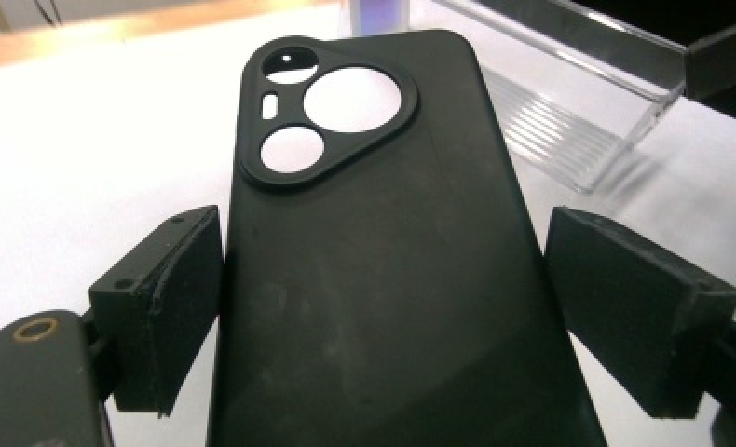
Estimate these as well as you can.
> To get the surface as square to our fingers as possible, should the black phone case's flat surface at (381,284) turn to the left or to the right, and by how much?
Turn it 7 degrees to the right.
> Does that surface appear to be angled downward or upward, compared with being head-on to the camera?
Upward.
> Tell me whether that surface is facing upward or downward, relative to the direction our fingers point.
Upward.
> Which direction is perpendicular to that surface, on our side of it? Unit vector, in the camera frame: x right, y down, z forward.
x=-0.02, y=-0.45, z=-0.89
